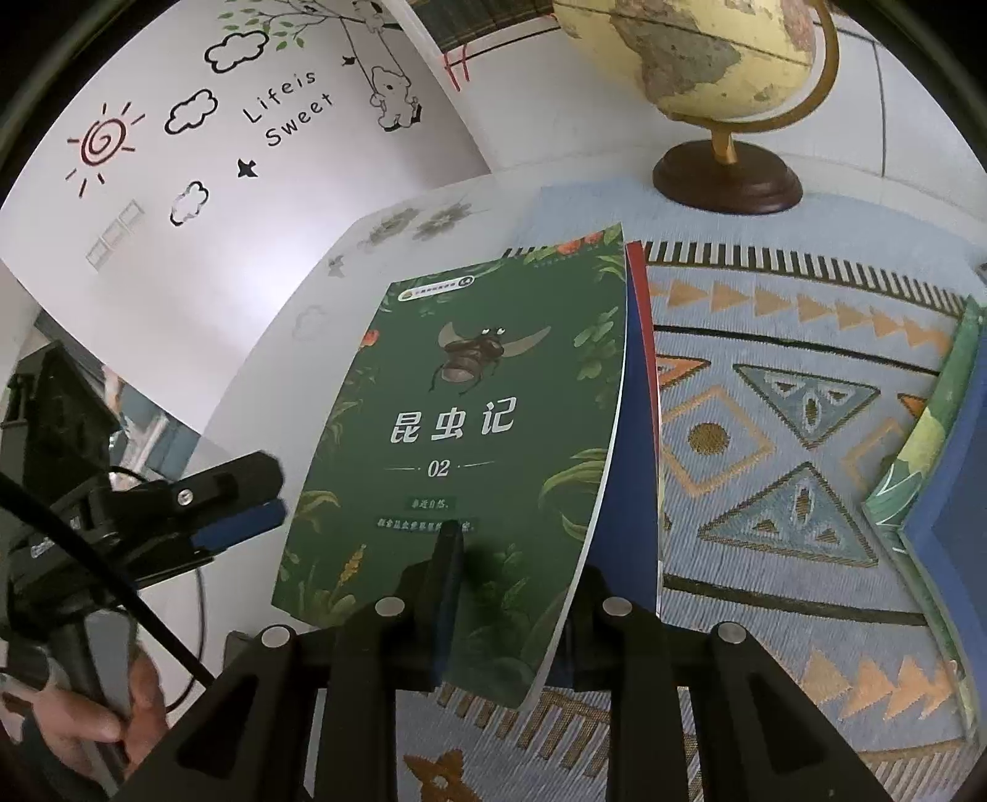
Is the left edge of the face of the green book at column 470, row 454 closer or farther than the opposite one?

farther

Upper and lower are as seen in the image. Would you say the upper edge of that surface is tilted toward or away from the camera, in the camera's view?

away

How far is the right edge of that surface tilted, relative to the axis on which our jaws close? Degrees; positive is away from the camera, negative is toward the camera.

-25

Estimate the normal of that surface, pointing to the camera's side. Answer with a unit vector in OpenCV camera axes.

(-0.42, -0.57, -0.71)

